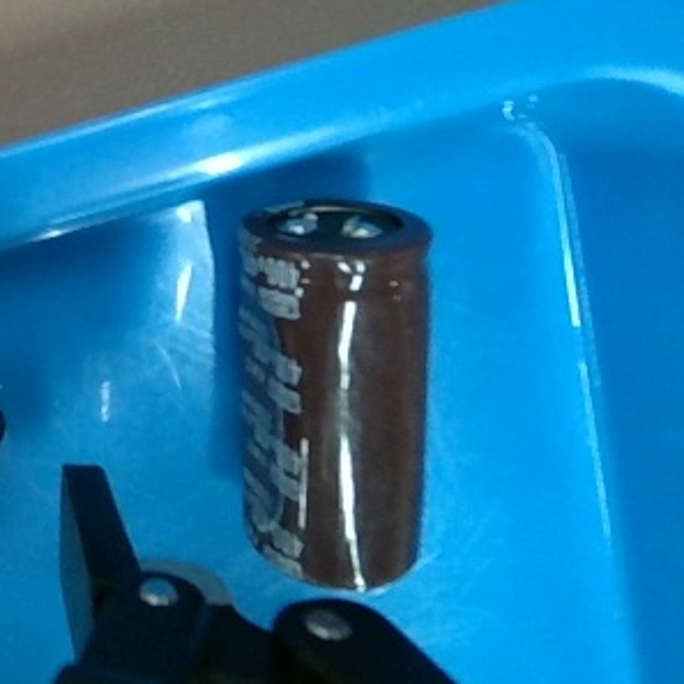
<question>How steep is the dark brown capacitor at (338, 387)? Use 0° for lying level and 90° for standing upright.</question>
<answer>1 degree</answer>
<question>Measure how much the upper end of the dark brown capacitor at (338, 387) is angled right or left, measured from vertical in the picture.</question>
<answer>1 degree right</answer>
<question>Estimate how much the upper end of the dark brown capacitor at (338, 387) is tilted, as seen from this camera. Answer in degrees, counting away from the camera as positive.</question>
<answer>-26</answer>
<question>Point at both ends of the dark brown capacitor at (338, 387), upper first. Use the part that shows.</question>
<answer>(340, 201) and (335, 587)</answer>
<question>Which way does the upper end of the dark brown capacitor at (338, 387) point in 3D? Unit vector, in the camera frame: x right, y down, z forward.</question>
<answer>(0.03, -0.92, -0.39)</answer>
